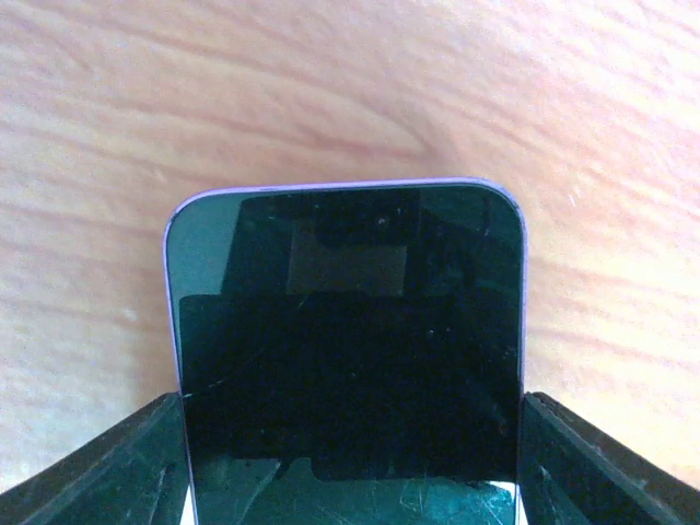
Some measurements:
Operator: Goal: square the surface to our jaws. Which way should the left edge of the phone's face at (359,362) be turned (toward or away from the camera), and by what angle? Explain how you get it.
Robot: Normal (right, down, forward): (0.02, 0.13, -0.99)
Line between the fingertips: (1.00, -0.01, -0.01)
Result: Turn it away from the camera by 1°.
